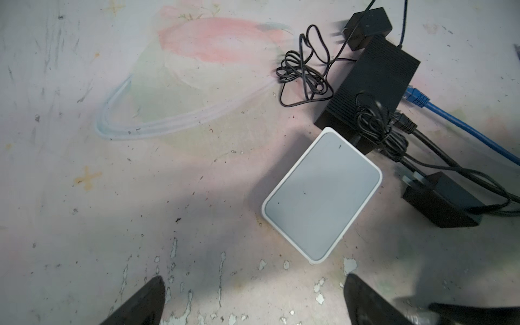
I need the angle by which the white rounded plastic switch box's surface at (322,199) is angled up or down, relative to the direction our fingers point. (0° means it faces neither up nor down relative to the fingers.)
up by 38°
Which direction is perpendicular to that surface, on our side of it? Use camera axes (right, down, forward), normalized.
(0.04, -0.27, -0.96)
